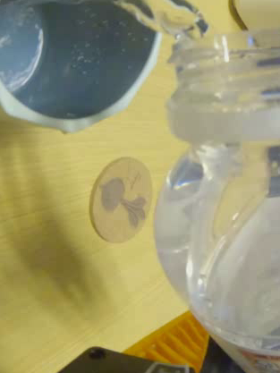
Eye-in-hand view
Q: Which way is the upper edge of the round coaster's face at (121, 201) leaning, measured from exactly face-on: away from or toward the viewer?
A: Toward the viewer
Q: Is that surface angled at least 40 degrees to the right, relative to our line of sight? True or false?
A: True
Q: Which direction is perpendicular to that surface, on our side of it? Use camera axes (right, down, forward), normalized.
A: x=0.78, y=0.18, z=-0.60
